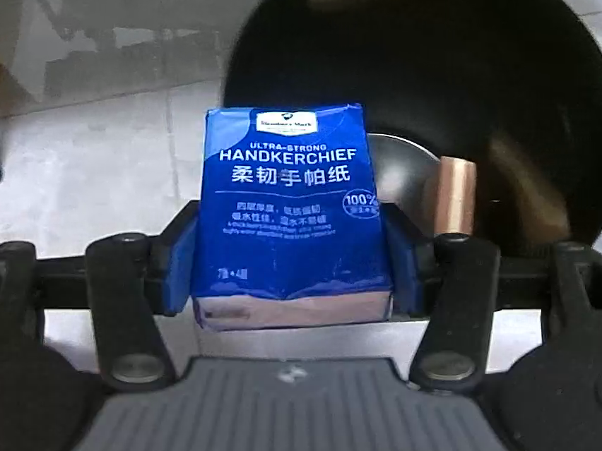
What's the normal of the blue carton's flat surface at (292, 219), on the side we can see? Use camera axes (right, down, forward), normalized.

[0.05, -0.59, -0.81]

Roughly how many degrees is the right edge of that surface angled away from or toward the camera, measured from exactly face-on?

3 deg away

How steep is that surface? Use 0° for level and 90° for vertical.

25 deg

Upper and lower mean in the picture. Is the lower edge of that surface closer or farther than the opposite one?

closer

